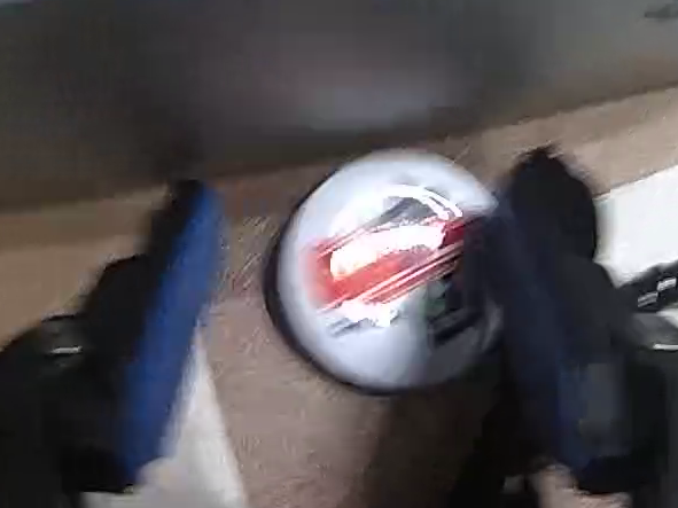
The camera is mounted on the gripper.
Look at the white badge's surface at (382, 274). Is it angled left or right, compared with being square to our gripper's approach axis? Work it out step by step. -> Normal (right, down, forward): [0.12, -0.09, -0.99]
Fingers: [0.01, -0.55, 0.83]
Result: Right.
